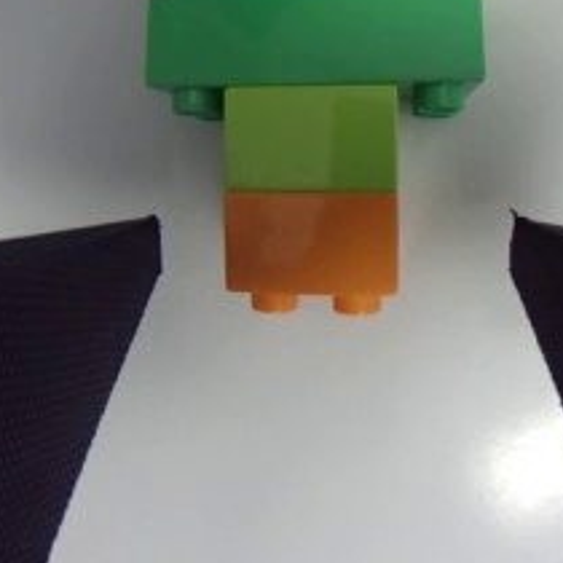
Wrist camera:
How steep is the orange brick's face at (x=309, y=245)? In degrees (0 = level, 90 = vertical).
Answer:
2°
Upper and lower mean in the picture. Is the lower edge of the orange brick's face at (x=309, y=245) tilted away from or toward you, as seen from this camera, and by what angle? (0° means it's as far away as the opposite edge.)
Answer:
Away by 10°
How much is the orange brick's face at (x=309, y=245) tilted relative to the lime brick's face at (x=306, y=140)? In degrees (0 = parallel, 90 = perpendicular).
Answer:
2°
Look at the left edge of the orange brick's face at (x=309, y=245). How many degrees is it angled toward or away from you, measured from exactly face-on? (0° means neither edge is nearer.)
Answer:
Away by 7°
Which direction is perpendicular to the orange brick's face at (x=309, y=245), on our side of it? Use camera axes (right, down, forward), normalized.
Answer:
[-0.16, 0.23, -0.96]
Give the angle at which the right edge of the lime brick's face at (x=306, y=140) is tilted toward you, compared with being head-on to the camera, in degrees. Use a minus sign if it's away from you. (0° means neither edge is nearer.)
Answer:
8
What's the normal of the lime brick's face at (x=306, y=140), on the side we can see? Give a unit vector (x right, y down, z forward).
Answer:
[-0.17, 0.20, -0.96]
